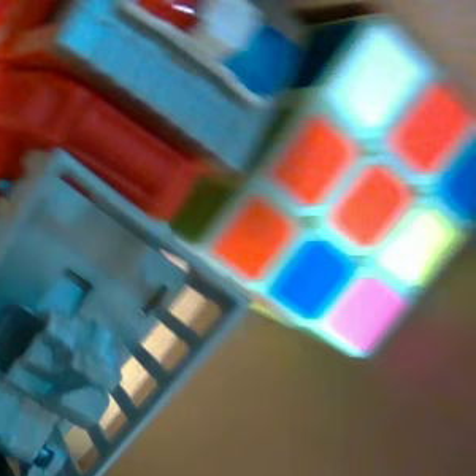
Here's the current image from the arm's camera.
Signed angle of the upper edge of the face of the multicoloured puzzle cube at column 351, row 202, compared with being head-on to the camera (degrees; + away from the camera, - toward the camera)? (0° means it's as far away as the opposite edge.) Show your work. Normal (right, down, forward): x=0.58, y=0.22, z=-0.79
Result: -14
